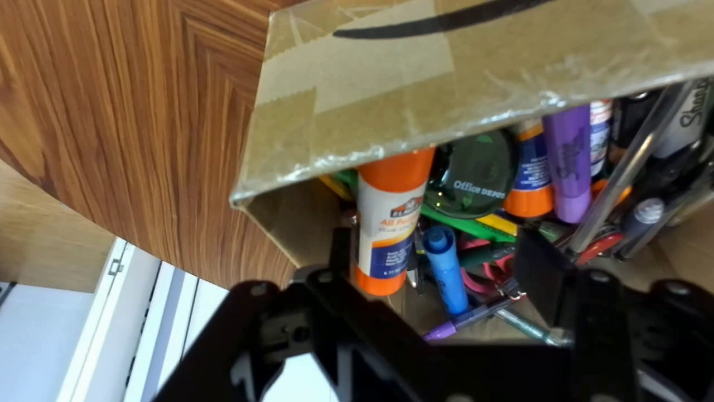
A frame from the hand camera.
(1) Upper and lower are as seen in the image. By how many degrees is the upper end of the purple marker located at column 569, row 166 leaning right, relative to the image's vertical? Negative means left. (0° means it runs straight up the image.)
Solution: -7
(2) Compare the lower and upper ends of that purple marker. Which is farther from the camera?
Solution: lower
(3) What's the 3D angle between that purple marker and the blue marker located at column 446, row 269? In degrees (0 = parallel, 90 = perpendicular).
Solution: 10°
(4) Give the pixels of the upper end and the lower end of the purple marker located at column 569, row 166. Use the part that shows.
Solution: column 562, row 108 and column 576, row 223
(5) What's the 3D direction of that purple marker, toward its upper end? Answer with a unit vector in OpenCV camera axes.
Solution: x=-0.45, y=-0.50, z=-0.74
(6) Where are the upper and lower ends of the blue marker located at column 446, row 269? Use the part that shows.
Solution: column 434, row 226 and column 459, row 314
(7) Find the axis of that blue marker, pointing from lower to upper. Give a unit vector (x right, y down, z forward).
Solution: x=-0.29, y=-0.58, z=-0.76
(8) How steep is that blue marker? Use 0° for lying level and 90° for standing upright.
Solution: 1°
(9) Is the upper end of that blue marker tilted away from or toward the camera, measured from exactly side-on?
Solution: toward
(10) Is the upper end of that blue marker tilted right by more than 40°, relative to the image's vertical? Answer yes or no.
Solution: no
